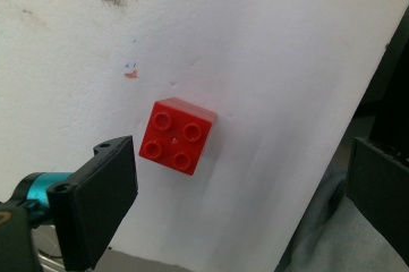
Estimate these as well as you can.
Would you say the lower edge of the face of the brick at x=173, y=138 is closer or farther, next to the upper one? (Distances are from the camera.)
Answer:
farther
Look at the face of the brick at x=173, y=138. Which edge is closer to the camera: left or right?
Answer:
the right edge
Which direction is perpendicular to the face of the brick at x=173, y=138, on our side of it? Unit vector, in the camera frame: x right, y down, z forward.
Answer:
[-0.12, 0.14, -0.98]
